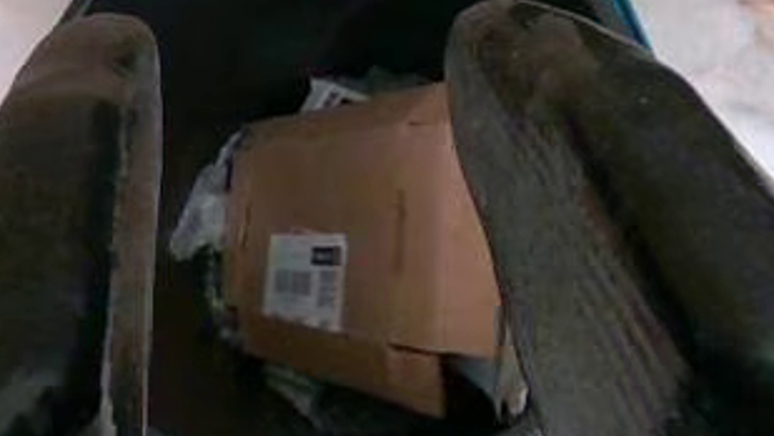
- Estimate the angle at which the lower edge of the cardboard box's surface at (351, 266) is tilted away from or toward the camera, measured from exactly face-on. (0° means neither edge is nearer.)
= 5 deg toward
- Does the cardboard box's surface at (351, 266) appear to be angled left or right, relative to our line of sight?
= left
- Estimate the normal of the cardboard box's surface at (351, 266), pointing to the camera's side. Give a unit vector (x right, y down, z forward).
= [-0.76, -0.08, -0.65]
